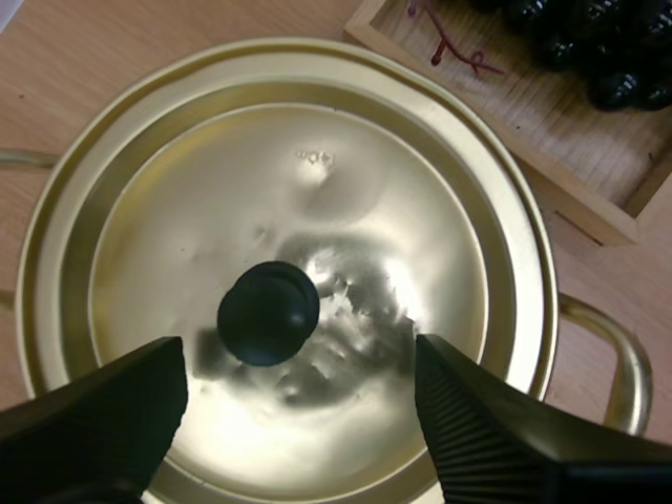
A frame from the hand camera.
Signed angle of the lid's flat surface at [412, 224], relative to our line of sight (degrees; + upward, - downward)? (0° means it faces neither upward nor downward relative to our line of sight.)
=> 5
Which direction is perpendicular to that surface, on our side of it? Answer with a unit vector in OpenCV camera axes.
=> x=-0.07, y=-0.01, z=-1.00
